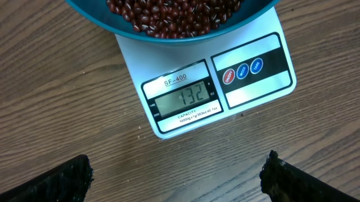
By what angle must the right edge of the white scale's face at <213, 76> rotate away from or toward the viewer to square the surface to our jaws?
0°.

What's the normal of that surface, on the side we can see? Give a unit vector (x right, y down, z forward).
[-0.01, 0.13, -0.99]

